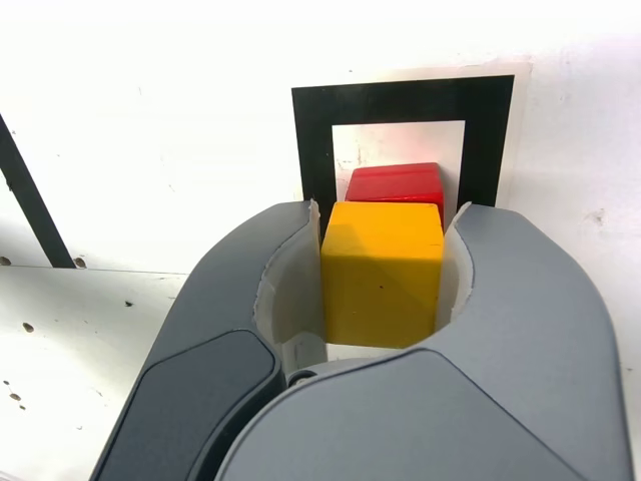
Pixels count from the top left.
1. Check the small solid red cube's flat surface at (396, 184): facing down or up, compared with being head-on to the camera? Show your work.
Normal (right, down, forward): (-0.12, -0.86, -0.50)
Result: Up.
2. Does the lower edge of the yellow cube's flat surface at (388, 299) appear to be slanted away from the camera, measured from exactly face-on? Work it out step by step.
Normal (right, down, forward): (-0.14, 0.43, -0.89)
Result: Yes.
